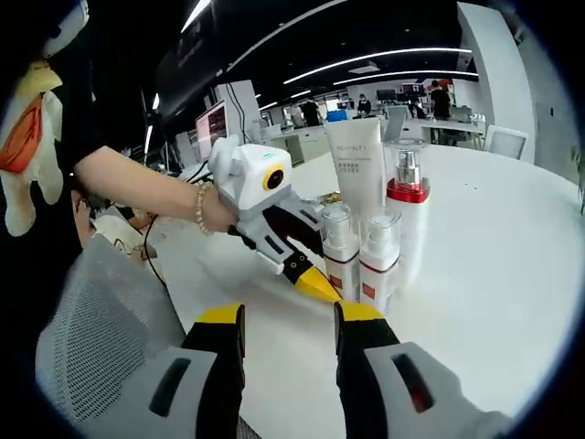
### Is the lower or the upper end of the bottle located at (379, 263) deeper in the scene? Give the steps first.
Ends: upper (381, 214); lower (373, 313)
Axis, lower to upper (right, down, forward): (-0.18, -0.91, -0.38)
Result: Lower.

